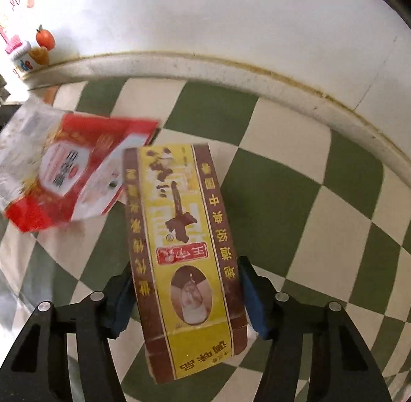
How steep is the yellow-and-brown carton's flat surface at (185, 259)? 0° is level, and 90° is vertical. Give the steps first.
Normal (right, down, forward): [0.25, -0.36, -0.90]
Up: [-0.02, -0.27, -0.96]
Result: 17°
